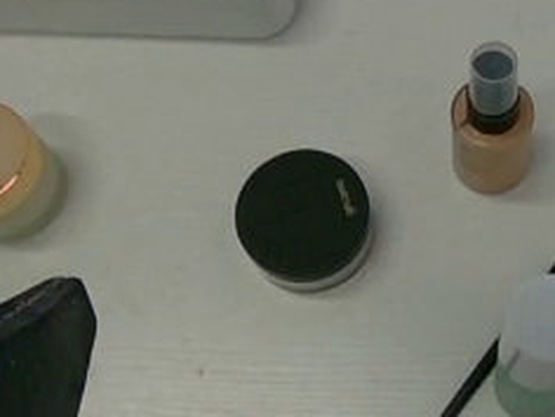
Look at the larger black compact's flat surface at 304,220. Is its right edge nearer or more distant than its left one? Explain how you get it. Normal (right, down, forward): [-0.21, -0.33, -0.92]
Result: nearer
